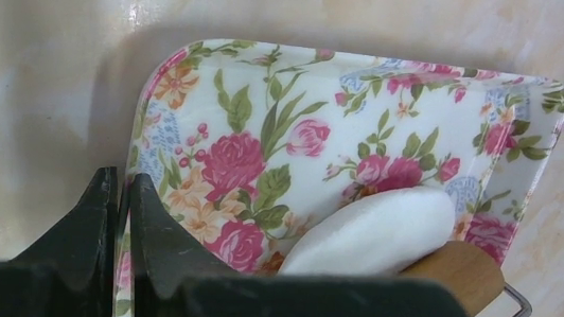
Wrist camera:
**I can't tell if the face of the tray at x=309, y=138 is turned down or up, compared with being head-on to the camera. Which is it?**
Down

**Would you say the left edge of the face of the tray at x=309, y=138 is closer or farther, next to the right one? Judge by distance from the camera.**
Closer

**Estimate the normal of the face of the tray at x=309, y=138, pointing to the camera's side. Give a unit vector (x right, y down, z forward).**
[0.61, 0.36, -0.71]

